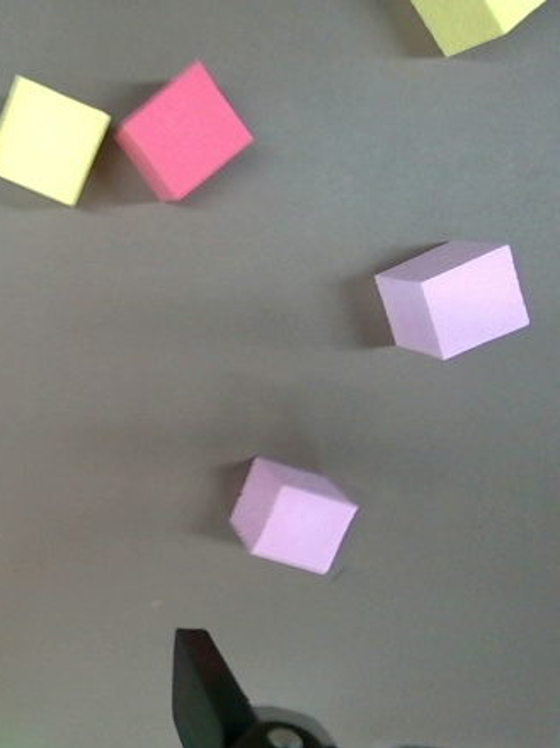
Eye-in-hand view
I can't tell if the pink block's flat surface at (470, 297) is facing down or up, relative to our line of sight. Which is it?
Down
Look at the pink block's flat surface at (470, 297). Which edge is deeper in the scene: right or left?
Right
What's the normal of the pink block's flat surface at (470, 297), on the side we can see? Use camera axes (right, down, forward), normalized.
[0.33, 0.22, -0.92]
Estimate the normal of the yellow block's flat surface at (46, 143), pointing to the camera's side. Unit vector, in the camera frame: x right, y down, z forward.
[0.30, 0.22, -0.93]
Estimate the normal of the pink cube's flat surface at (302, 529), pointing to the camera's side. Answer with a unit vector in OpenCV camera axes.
[0.33, 0.21, -0.92]
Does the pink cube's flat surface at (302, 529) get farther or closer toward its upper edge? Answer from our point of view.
Closer
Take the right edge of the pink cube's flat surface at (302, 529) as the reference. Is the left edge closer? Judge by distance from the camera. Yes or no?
Yes
